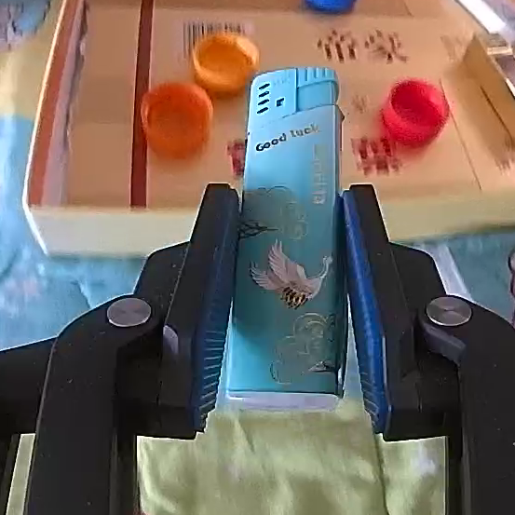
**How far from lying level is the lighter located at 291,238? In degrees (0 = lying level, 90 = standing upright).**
11 deg

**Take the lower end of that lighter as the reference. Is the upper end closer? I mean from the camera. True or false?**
false

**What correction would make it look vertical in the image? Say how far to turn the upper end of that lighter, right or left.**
turn it 2 deg left

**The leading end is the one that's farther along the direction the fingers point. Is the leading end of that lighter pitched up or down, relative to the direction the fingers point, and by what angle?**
37 deg up

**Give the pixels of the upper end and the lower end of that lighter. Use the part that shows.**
296,67 and 287,408

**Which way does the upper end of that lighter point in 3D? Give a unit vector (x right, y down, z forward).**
x=0.05, y=-0.95, z=0.29

